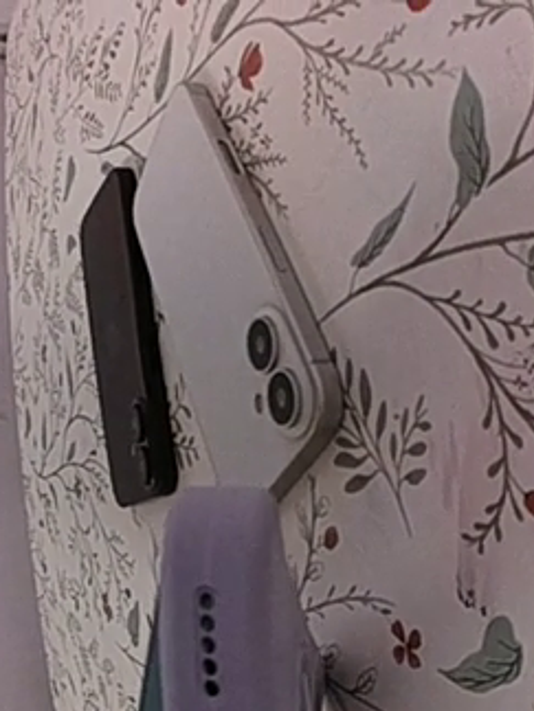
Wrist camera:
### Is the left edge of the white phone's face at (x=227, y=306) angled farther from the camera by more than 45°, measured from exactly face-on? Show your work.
Normal (right, down, forward): (-0.88, 0.04, -0.48)
Result: yes

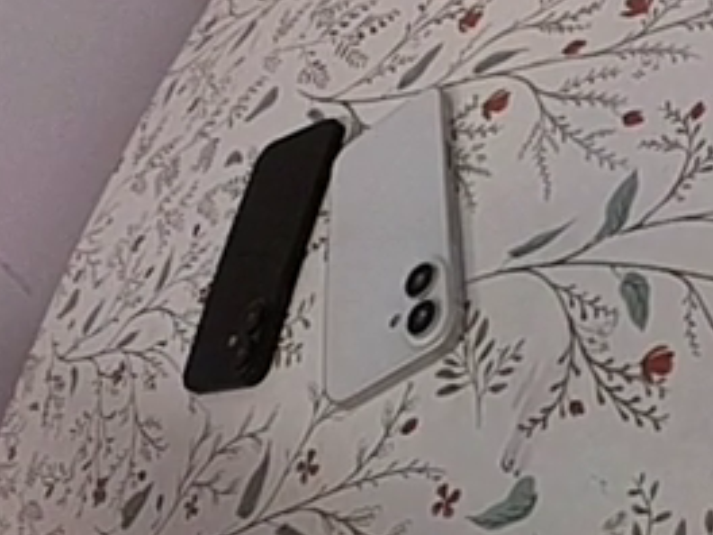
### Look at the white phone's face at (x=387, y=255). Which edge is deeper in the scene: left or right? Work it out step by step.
Normal (right, down, forward): (-0.72, -0.44, -0.53)
Result: left

